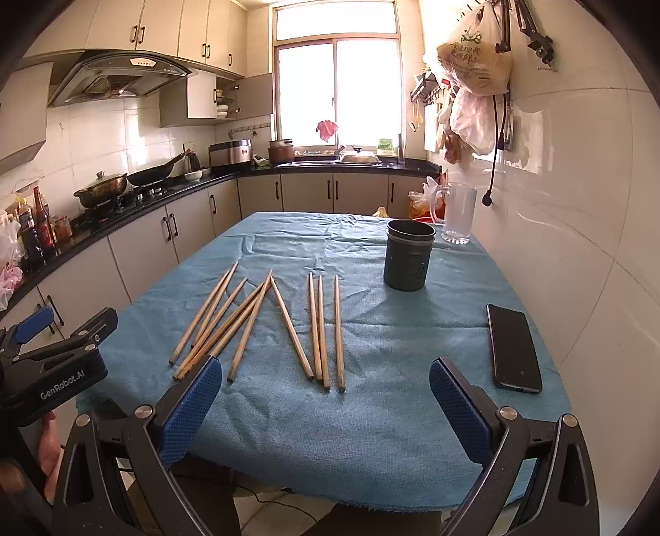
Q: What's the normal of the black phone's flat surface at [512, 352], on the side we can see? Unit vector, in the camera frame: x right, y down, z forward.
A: (0.00, -0.87, -0.49)
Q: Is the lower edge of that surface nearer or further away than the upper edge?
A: nearer
